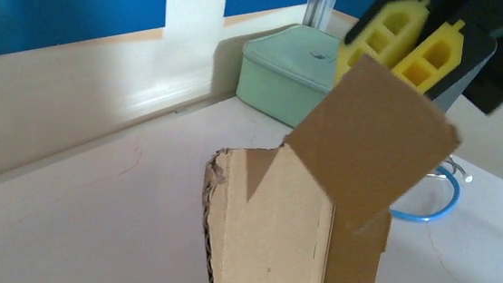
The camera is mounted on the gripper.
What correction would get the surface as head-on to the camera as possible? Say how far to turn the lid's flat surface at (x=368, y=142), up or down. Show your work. Normal (right, down, forward): [-0.49, -0.11, -0.87]
Result: Turn it 7° down.
